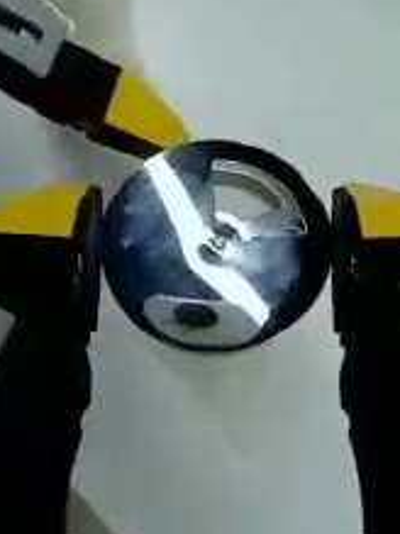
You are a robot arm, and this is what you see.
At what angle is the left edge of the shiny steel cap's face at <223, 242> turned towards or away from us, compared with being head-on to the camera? 5° towards us.
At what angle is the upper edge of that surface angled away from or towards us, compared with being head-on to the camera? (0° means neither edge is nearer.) 5° away from us.
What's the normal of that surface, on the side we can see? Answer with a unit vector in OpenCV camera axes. x=0.05, y=-0.03, z=-1.00
